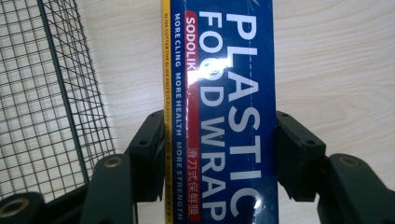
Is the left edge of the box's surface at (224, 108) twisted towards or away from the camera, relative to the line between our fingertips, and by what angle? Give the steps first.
Normal (right, down, forward): x=0.14, y=-0.06, z=-0.99
Line between the fingertips: x=1.00, y=0.00, z=0.00
Result: Towards by 8°

